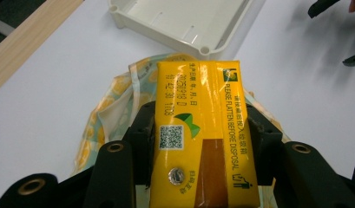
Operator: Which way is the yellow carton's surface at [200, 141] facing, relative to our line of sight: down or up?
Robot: up
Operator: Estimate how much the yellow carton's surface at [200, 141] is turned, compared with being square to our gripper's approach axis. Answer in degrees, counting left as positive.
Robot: 0
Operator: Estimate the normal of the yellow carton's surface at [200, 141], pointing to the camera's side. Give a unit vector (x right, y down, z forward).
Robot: [-0.01, -0.39, -0.92]
